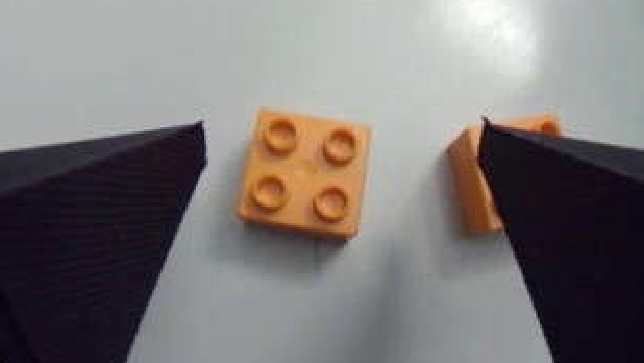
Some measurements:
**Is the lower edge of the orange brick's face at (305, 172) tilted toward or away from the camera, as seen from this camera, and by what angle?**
toward by 12 degrees

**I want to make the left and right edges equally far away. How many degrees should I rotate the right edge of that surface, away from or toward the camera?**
turn it toward the camera by 3 degrees

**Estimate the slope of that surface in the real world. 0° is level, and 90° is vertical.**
2 degrees

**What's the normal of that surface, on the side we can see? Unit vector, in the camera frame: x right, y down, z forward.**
[0.08, -0.19, -0.98]

